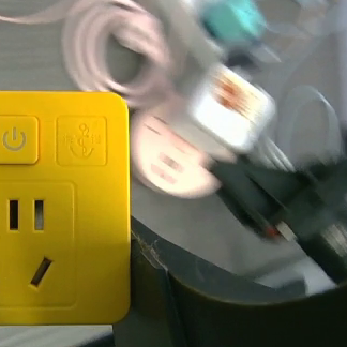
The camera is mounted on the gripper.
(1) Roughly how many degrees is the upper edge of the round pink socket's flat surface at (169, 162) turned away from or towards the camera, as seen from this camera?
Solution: 2° away
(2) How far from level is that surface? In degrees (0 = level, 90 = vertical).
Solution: 24°
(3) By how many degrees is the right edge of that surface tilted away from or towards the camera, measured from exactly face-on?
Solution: 24° away
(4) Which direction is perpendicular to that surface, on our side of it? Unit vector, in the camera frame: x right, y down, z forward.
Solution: [0.41, -0.01, -0.91]
